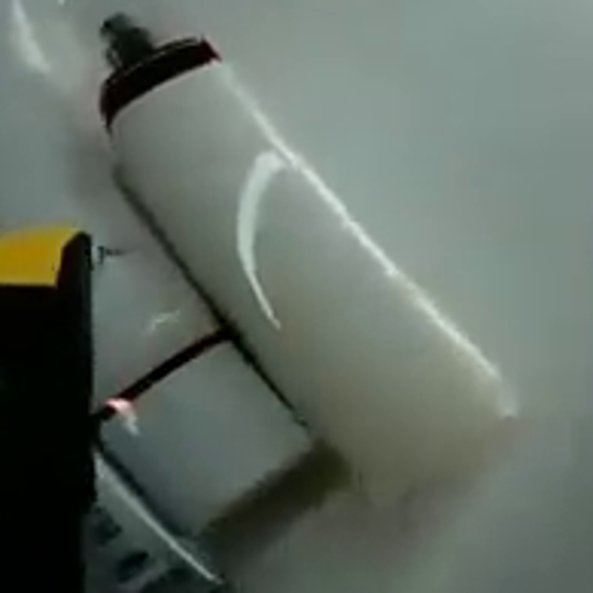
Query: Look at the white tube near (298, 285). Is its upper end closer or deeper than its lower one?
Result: Deeper
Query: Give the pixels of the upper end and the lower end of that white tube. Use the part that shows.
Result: (149, 88) and (468, 461)
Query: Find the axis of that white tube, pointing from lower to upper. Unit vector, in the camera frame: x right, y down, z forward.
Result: (-0.61, -0.77, 0.19)
